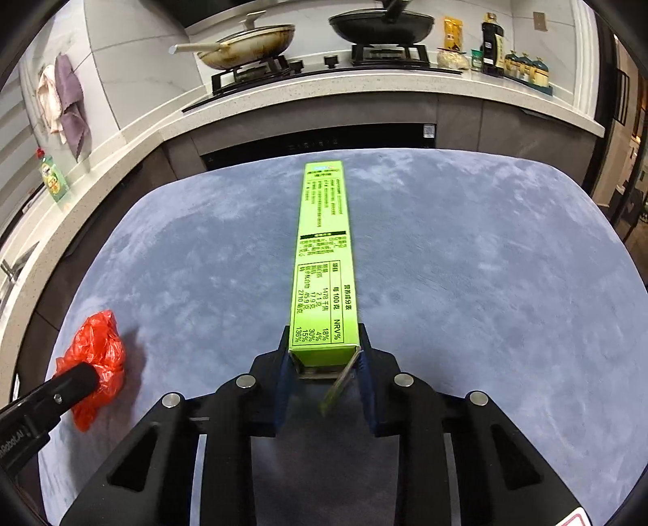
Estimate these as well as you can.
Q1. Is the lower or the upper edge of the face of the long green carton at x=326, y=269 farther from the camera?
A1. upper

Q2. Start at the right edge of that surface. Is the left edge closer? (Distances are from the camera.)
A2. nope

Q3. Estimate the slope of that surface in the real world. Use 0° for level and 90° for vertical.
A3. 0 degrees

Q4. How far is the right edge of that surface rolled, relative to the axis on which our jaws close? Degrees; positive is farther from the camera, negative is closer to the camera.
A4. -8

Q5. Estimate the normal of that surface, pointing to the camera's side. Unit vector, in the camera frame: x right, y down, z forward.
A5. (-0.14, -0.65, -0.75)

